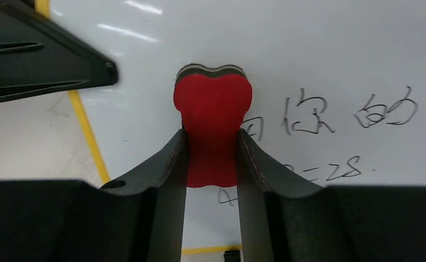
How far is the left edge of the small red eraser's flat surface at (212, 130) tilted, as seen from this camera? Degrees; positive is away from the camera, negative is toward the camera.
-6

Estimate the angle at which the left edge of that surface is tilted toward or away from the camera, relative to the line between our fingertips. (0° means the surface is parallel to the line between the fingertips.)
Toward by 6°.

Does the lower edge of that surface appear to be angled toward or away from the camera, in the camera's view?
Away.

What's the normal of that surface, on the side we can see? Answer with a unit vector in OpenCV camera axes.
(0.10, 0.57, -0.81)

